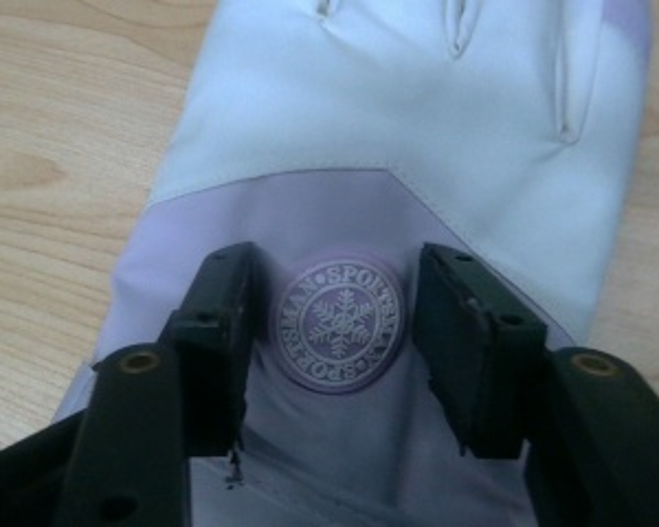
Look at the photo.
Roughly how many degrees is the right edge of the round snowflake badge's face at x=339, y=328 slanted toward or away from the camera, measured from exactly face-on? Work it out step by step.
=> Normal (right, down, forward): (0.02, -0.19, -0.98)
Result: Away by 3°
